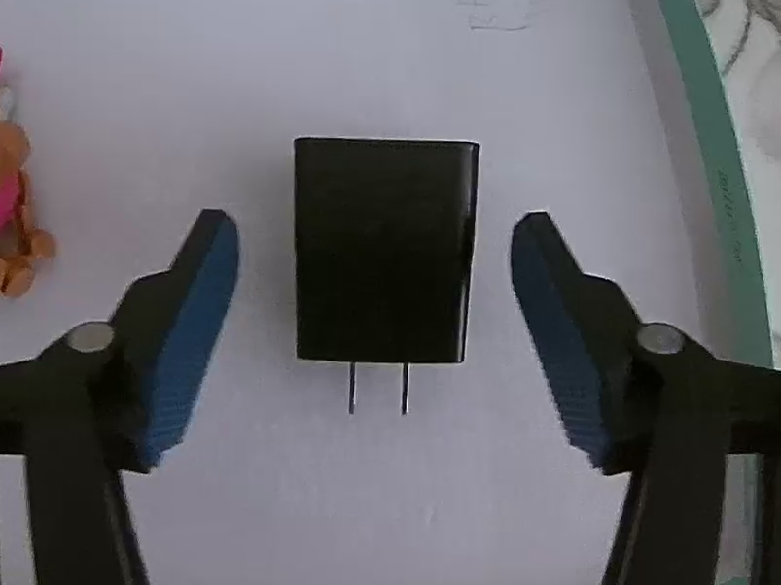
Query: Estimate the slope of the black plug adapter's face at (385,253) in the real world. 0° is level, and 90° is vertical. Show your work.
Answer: Normal (right, down, forward): (0.01, 0.18, -0.98)
Up: (0.03, 0.05, -1.00)
Result: 7 degrees.
